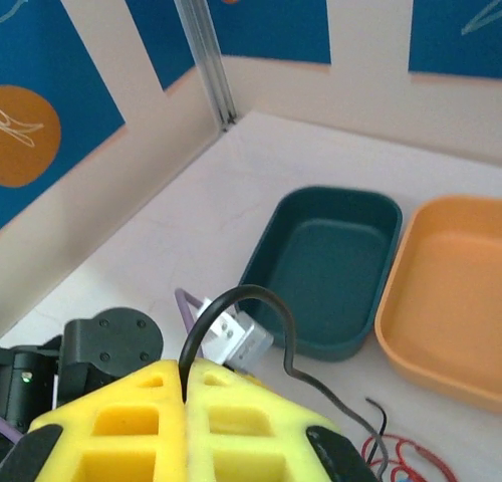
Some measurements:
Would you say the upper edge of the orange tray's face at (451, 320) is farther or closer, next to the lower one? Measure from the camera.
farther
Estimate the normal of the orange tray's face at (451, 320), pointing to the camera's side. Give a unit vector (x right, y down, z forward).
(-0.21, -0.63, -0.75)
